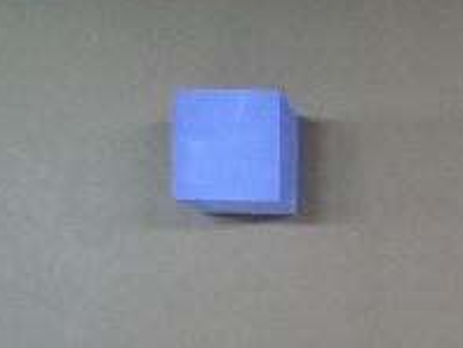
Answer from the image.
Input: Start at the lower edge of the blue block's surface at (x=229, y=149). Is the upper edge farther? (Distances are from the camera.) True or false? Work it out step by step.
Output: Normal (right, down, forward): (-0.22, -0.15, -0.96)
Result: True.
